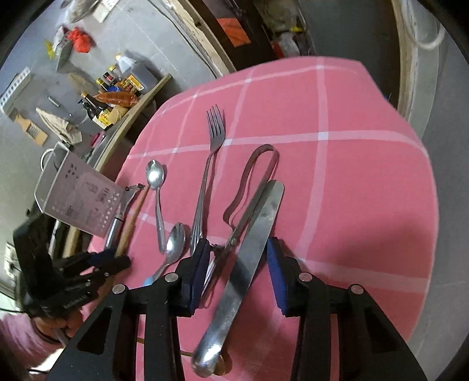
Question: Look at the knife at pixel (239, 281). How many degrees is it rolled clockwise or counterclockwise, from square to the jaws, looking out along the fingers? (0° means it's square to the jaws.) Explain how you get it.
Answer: Ends: upper (276, 180); lower (196, 375)
Axis, lower to upper (right, down, forward): [0.36, -0.86, 0.36]
Fingers: [0.00, -0.22, 0.98]
Result: 25° clockwise

